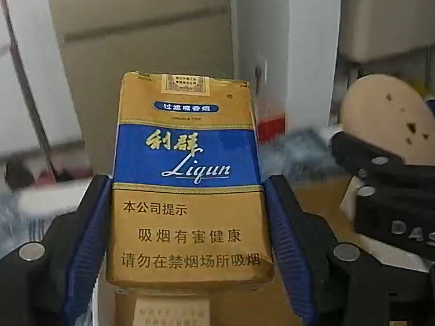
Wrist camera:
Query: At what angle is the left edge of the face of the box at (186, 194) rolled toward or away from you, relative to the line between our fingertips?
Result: toward me by 6 deg
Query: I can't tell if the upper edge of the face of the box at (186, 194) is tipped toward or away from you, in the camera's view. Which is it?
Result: away from me
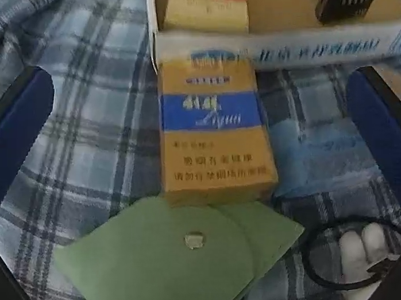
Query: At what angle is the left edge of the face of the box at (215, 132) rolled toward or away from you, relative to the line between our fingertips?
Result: toward me by 4 deg
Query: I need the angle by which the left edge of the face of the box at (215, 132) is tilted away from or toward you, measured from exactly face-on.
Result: toward me by 8 deg
